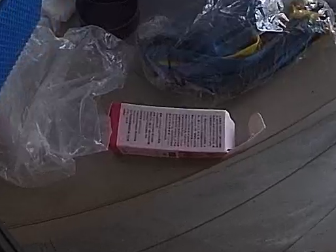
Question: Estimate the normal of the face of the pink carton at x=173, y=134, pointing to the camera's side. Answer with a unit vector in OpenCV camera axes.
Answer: [0.02, -0.27, -0.96]

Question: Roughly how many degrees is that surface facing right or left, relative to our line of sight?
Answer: 2° right.

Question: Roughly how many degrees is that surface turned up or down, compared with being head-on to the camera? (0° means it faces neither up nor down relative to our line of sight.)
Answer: 15° up.

